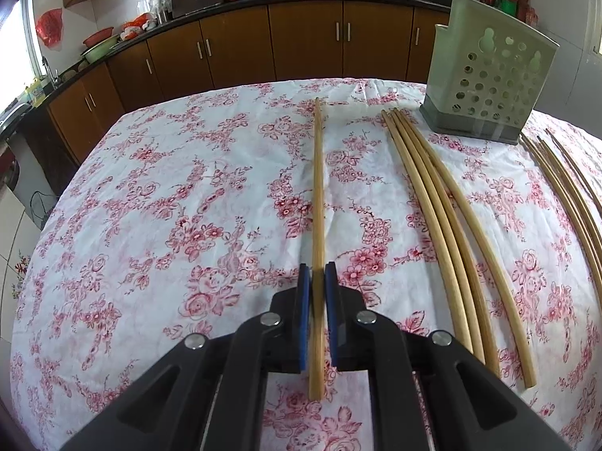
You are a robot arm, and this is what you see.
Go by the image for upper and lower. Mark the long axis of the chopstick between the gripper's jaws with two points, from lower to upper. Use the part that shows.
(316, 400) and (318, 98)

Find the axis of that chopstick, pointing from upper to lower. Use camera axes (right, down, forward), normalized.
x=-0.05, y=0.81, z=-0.59

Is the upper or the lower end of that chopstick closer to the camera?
Lower.

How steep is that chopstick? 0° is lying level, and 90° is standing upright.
1 deg.

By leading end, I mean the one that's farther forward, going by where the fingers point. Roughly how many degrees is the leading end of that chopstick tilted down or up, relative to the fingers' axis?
Up by 35 deg.

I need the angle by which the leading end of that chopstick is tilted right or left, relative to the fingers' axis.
Right by 1 deg.

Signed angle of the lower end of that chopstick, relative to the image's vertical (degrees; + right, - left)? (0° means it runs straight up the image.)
0

